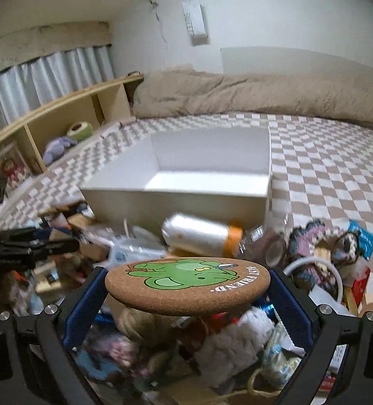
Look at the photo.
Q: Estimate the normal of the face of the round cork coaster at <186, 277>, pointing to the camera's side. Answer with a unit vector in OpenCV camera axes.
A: [0.01, -1.00, 0.09]
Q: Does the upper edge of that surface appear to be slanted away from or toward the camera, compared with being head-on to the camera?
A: away
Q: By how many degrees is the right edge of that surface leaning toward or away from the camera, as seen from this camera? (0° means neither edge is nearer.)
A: 2° away
